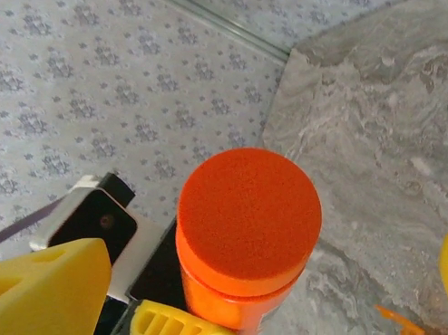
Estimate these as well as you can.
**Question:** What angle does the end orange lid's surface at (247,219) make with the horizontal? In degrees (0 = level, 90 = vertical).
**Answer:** 62°

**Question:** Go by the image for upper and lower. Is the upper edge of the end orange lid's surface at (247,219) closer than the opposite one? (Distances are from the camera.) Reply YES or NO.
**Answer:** NO

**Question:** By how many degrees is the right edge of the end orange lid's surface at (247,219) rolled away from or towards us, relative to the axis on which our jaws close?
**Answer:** Away by 6°

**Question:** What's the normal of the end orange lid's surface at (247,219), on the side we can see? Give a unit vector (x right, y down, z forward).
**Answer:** [-0.02, -0.41, -0.91]

